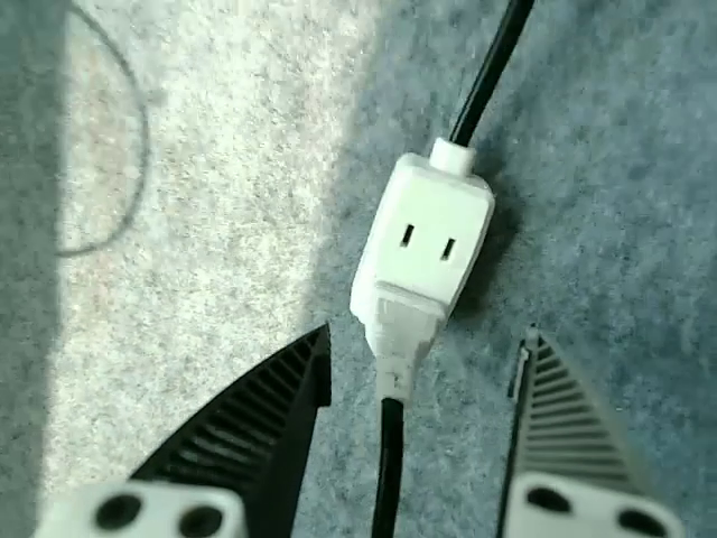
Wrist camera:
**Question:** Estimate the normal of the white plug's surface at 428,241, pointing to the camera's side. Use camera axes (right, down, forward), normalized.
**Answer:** [-0.17, 0.24, -0.96]

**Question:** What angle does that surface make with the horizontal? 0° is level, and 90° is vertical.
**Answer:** 2°

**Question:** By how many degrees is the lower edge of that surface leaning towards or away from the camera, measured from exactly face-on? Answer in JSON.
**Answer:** {"direction": "away", "degrees": 11}

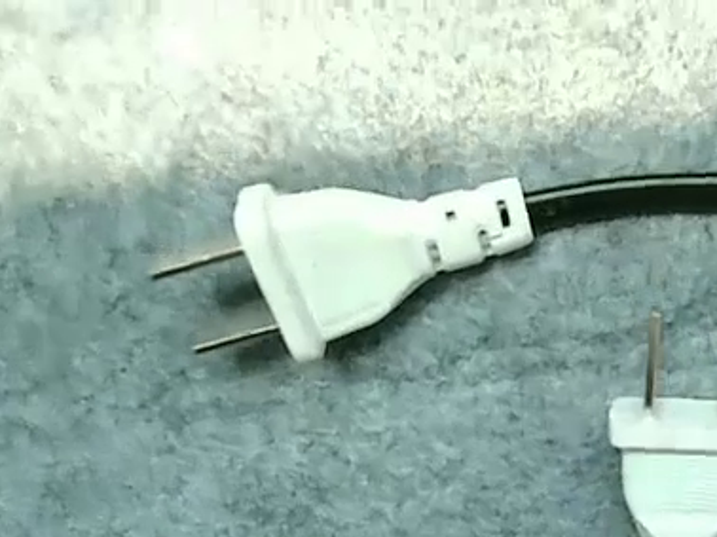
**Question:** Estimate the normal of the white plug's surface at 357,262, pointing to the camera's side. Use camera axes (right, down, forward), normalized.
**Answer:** [-0.04, 0.22, -0.97]

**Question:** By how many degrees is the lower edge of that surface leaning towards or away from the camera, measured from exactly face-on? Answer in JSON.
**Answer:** {"direction": "away", "degrees": 12}

